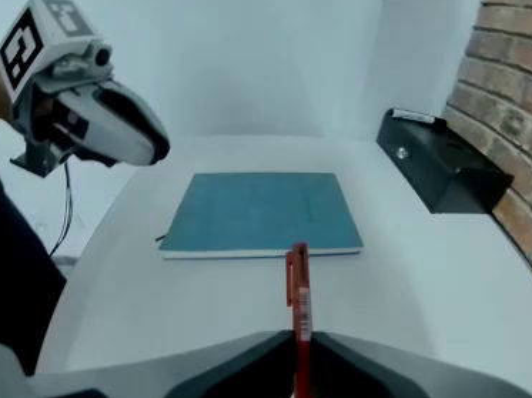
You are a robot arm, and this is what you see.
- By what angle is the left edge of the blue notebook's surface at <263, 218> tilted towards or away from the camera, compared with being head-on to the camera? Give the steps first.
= Normal (right, down, forward): [-0.03, -0.79, -0.61]
Result: 4 degrees away from the camera
